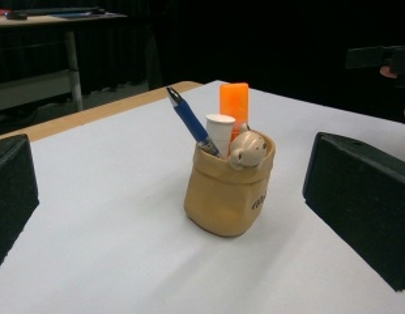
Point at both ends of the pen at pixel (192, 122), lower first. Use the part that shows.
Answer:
(216, 158) and (168, 87)
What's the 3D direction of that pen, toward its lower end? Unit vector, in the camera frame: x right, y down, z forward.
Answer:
[0.50, 0.73, 0.47]
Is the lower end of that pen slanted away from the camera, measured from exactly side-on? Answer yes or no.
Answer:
Yes.
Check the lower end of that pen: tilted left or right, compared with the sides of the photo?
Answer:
Right.
